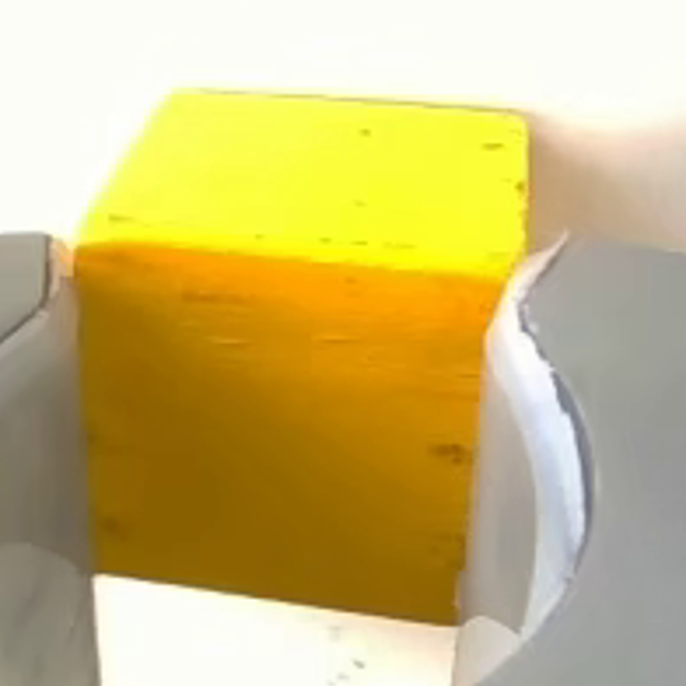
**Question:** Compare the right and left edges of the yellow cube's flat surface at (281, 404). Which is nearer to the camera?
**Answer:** The right edge

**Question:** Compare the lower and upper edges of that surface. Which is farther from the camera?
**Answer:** The lower edge

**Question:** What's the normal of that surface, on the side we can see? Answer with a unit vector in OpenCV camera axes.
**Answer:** (-0.14, 0.43, -0.89)

